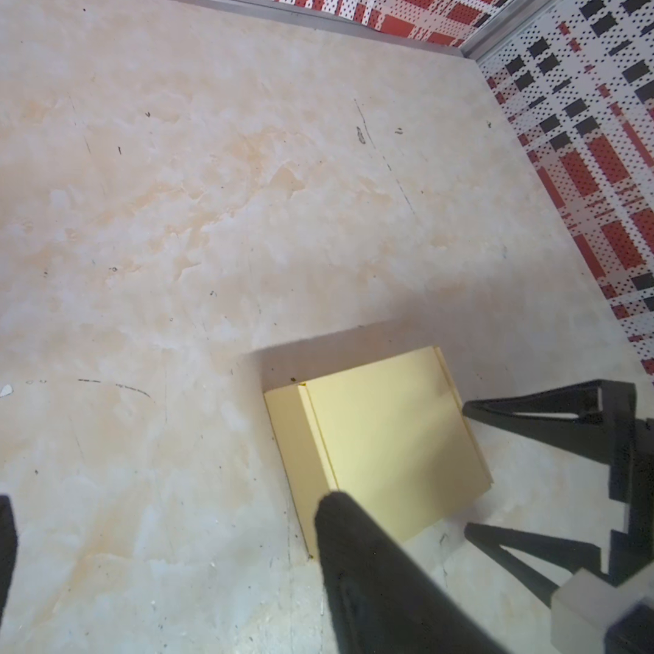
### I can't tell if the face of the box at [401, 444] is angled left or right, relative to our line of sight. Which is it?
Right.

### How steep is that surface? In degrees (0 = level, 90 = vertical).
1°.

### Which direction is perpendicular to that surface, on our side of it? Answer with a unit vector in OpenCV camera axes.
(0.67, -0.27, -0.70)

